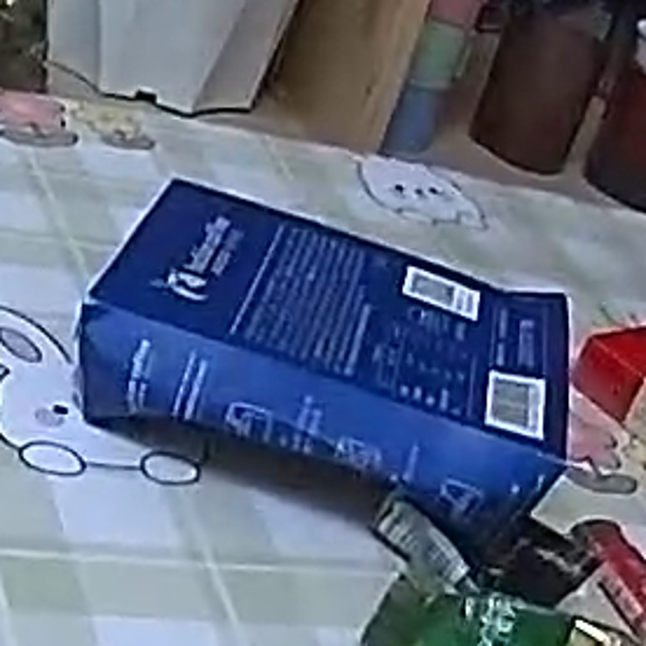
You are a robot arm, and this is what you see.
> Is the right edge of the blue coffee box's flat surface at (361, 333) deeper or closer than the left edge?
Deeper
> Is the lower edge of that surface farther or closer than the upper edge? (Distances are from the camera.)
Closer
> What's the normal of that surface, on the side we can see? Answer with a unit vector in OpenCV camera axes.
x=0.28, y=-0.85, z=-0.44
